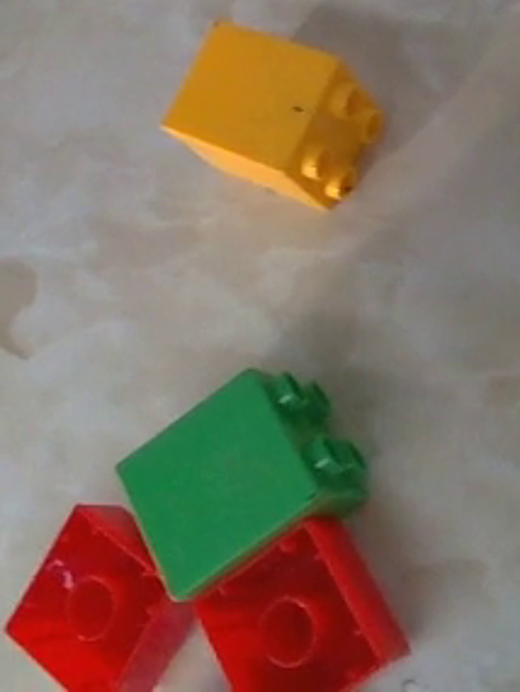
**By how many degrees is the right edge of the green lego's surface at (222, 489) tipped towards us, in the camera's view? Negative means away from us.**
26

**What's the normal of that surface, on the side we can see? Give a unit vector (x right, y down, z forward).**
x=-0.40, y=-0.18, z=-0.90

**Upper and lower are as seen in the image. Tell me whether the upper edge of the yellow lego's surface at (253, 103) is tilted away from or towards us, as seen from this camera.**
away from us

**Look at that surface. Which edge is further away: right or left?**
the left edge

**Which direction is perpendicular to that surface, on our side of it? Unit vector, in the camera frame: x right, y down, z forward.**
x=-0.40, y=-0.17, z=-0.90

